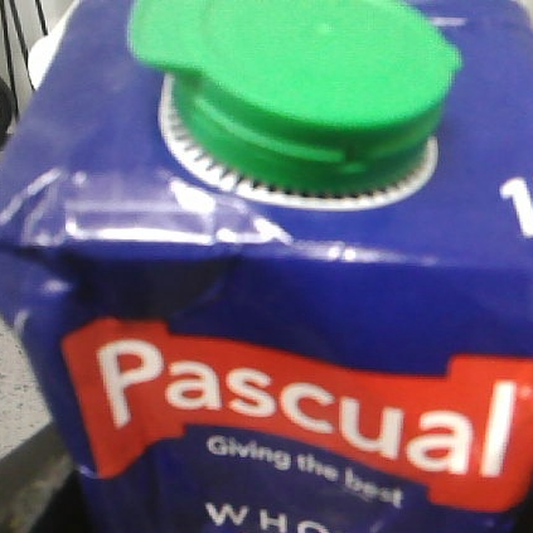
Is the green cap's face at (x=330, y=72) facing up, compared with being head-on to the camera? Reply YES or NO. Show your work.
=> Normal (right, down, forward): [0.03, -0.60, -0.80]
Result: YES
